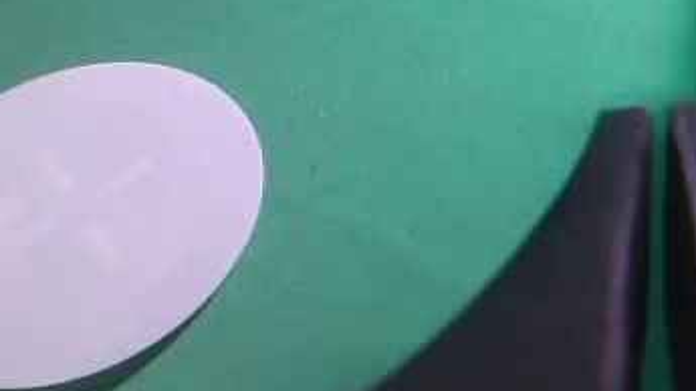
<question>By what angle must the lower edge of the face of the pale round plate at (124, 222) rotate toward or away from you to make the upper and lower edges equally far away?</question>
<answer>turn it away from me by 30 deg</answer>
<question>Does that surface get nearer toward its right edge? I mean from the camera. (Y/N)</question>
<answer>Y</answer>
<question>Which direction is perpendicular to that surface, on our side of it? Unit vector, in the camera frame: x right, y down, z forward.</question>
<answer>(-0.17, -0.47, -0.86)</answer>
